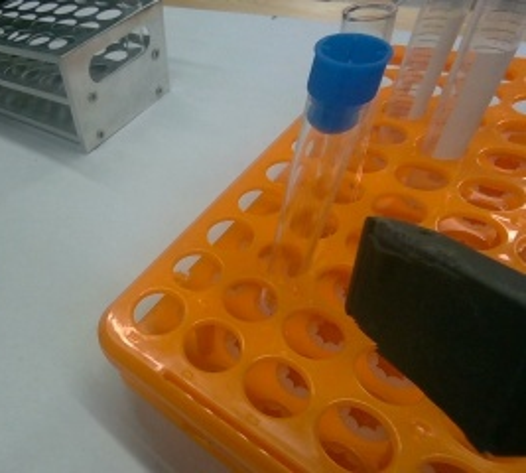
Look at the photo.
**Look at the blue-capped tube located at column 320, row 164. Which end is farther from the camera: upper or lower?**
Lower

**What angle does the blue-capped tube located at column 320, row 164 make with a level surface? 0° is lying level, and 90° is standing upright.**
85°

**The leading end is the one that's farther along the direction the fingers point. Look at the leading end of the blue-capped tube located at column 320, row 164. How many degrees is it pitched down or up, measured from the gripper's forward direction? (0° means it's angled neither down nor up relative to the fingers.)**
57° down

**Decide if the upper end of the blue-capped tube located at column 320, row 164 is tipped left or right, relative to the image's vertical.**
Right

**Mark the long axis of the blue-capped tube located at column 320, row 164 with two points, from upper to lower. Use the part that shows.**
column 354, row 33 and column 290, row 278

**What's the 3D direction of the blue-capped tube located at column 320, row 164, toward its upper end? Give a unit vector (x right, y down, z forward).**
[0.09, -0.62, -0.78]

